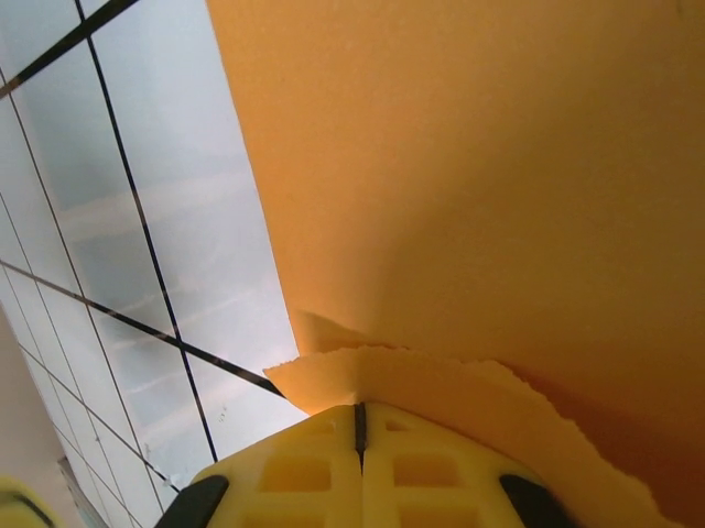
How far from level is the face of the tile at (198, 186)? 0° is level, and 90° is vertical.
0 degrees
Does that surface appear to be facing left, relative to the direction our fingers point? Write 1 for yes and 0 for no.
1
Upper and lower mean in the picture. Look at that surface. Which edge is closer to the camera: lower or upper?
the upper edge
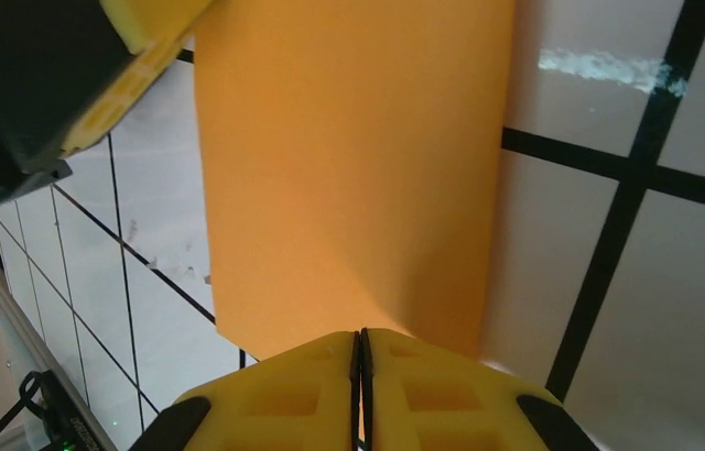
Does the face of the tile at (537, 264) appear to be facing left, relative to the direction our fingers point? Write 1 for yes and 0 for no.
1
